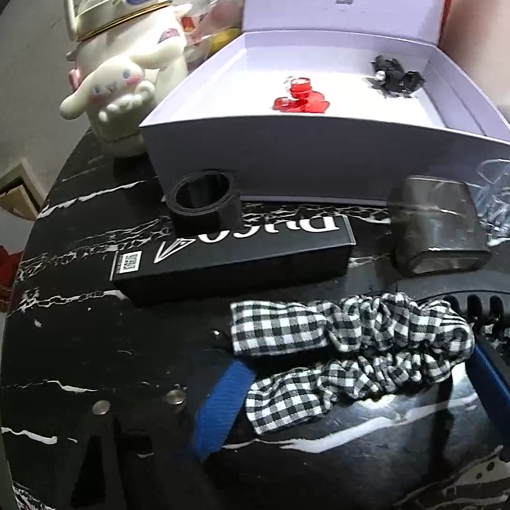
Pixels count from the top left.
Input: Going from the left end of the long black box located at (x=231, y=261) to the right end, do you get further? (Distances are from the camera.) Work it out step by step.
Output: Ends: right (x=354, y=240); left (x=111, y=285)
Axis, left to right (right, down, forward): x=0.98, y=-0.17, z=-0.10
Result: no
